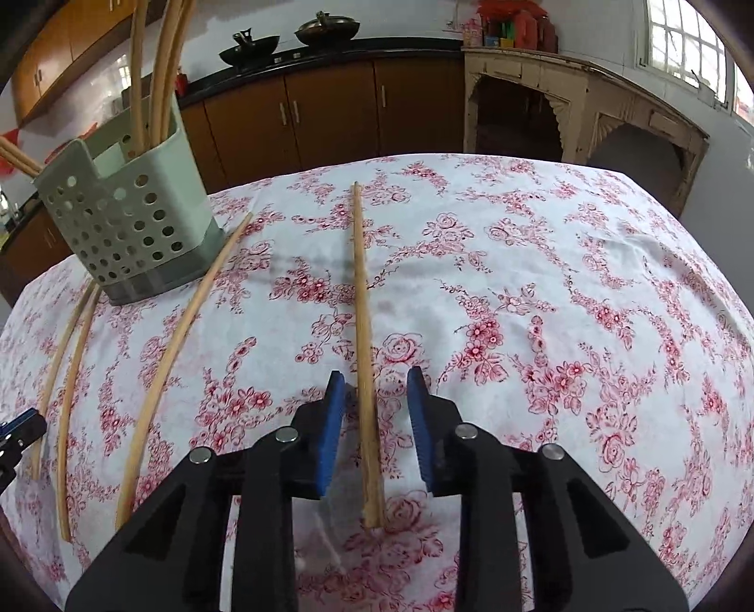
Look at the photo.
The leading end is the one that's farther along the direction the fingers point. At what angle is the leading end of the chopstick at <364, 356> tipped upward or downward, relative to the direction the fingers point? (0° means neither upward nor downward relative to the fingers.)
Up by 34 degrees.
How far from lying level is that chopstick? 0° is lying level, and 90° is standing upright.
1 degree.
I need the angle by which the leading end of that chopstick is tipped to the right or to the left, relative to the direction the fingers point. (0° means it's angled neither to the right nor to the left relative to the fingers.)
Left by 5 degrees.
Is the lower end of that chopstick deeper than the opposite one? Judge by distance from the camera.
No.
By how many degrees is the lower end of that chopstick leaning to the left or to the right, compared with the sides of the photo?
Right by 3 degrees.
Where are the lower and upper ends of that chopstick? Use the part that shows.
<376, 527> and <356, 182>
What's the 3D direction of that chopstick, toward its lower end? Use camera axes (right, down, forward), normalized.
[0.07, 0.75, -0.66]
